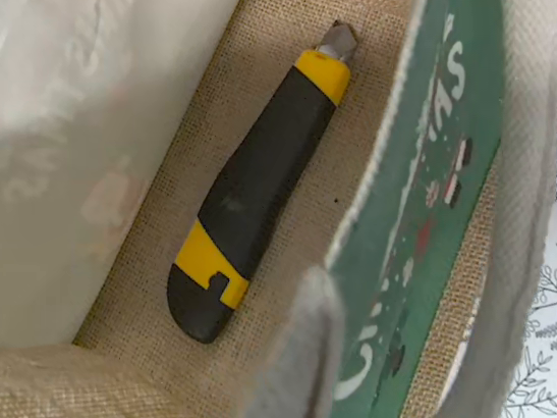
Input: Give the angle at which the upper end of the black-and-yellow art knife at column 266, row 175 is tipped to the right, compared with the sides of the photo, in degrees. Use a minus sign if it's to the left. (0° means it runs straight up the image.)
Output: 28
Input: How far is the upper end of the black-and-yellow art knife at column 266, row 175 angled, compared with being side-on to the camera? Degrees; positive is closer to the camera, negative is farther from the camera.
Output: -5
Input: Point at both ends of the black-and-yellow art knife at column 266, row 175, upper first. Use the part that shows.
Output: column 345, row 24 and column 183, row 333
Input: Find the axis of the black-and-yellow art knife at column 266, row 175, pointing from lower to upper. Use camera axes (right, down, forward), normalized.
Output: [0.49, -0.87, 0.05]
